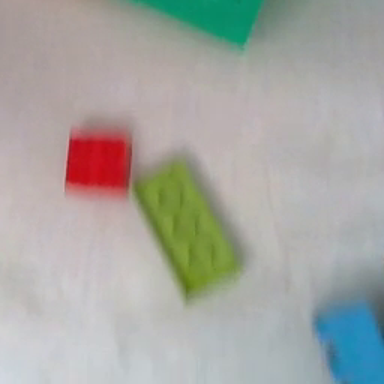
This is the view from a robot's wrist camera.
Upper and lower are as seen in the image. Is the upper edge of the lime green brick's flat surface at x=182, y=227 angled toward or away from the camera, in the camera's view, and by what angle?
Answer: away by 4 degrees
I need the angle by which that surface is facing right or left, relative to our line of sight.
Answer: left by 8 degrees
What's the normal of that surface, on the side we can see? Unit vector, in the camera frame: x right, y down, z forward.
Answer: (-0.12, -0.12, -0.99)
